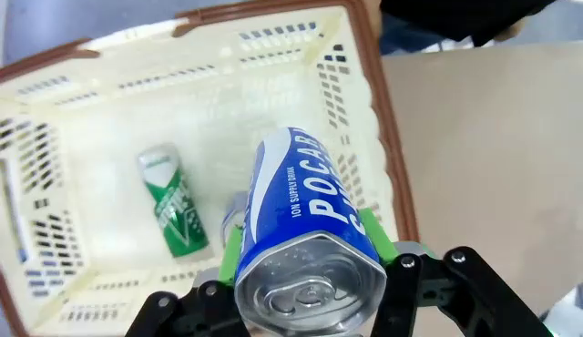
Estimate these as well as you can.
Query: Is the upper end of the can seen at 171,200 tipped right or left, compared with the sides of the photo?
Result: left
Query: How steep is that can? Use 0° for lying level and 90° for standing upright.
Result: 1 deg
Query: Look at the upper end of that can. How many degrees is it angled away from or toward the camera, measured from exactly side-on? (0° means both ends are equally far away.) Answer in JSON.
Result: {"direction": "toward", "degrees": 3}
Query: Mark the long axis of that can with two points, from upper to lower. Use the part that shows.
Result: 153,147 and 192,252
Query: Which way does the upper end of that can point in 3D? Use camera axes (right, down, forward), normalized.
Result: [-0.33, -0.94, -0.08]
